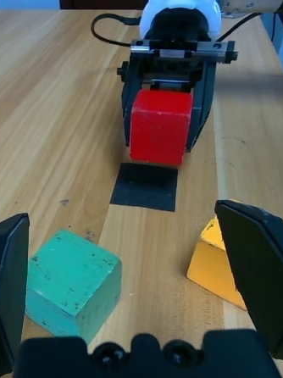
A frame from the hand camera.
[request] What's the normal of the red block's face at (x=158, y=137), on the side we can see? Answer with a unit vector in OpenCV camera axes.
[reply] (-0.17, 0.54, -0.82)
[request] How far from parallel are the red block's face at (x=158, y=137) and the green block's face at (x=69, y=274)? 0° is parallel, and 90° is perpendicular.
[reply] 83 degrees
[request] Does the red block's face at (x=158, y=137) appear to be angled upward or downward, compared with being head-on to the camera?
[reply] downward
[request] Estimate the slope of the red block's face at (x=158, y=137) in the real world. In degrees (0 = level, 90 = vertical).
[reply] 84 degrees
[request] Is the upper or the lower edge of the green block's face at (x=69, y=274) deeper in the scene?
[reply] the upper edge
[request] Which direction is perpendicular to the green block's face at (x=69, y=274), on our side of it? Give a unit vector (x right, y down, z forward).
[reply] (0.06, -0.76, -0.65)
